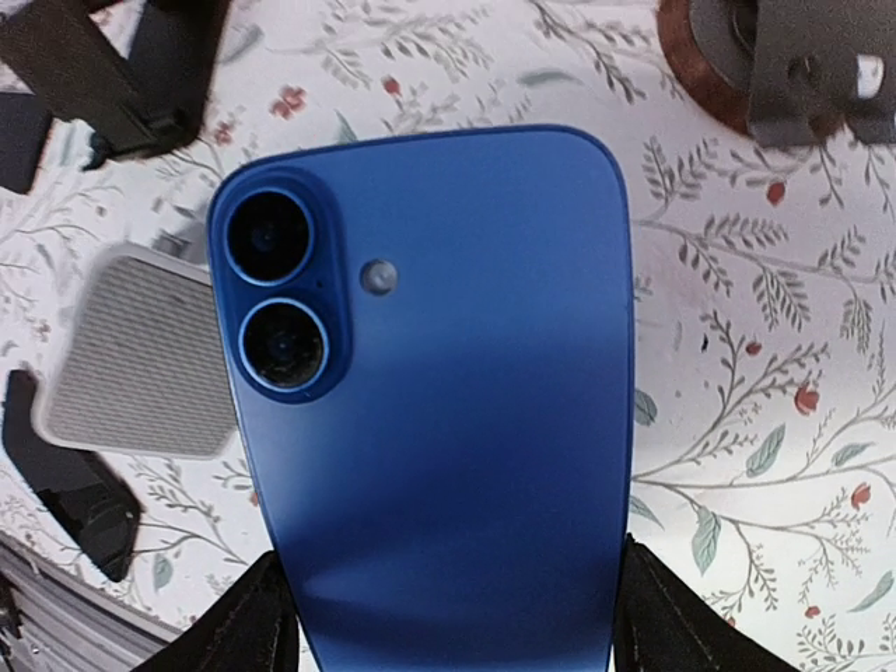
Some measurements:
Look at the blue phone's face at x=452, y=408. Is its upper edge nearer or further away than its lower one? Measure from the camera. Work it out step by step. Normal (right, down, forward): (0.00, 0.21, -0.98)
Result: nearer
